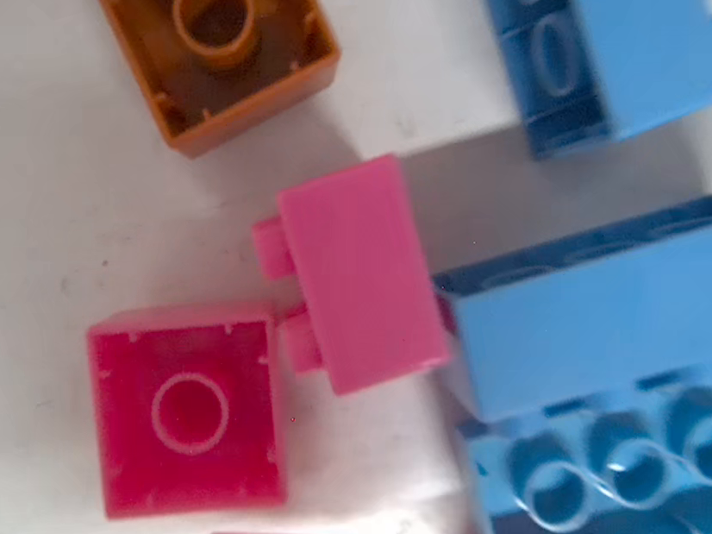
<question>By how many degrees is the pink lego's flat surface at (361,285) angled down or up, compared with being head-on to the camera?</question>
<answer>6 degrees down.</answer>
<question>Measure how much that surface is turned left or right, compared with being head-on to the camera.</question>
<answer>6 degrees right.</answer>
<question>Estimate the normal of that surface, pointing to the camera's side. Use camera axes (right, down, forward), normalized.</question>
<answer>[0.09, 0.07, -0.99]</answer>
